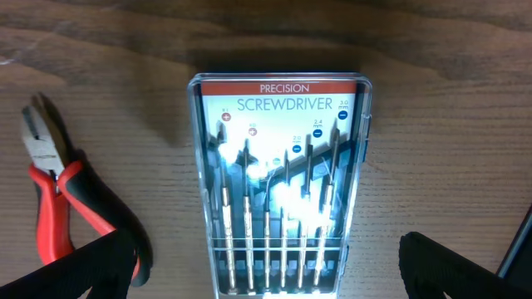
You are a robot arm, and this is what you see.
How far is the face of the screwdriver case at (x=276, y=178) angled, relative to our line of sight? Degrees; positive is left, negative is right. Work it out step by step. Normal (right, down, forward): x=0.00, y=0.39, z=-0.92
Result: -2
